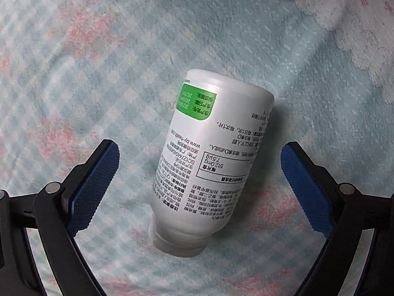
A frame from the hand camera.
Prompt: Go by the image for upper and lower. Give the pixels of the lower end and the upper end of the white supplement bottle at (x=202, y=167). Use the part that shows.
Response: (x=171, y=254) and (x=231, y=77)

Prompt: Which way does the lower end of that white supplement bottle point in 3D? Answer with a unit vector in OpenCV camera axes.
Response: x=-0.29, y=0.92, z=0.27

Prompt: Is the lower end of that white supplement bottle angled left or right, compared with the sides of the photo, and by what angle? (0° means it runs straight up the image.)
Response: Left by 19 degrees.

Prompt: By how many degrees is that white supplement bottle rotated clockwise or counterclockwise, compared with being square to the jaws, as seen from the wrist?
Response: Clockwise by 17 degrees.

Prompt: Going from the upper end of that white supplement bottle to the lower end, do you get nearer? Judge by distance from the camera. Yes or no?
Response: No.

